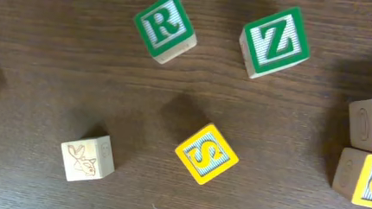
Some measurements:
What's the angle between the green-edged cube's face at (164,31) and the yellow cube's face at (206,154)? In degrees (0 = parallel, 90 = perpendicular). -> 1°.
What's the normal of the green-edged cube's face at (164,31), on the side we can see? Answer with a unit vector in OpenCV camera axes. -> x=-0.08, y=0.01, z=-1.00
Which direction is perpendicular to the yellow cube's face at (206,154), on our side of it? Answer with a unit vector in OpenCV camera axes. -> x=-0.07, y=-0.01, z=-1.00
